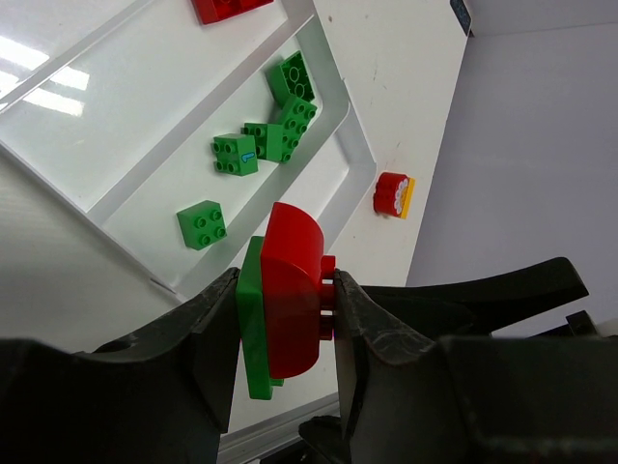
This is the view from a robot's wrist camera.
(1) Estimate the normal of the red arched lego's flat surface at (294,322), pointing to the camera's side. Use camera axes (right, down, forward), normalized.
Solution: (0.00, 0.57, -0.82)
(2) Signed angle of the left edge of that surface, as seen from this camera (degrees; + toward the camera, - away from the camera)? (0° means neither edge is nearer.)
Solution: -3
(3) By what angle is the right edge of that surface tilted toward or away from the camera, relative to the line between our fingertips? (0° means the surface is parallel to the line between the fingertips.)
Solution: Toward by 1 degree
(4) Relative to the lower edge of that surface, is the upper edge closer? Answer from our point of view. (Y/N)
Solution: Y
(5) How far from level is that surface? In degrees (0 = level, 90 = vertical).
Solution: 52 degrees
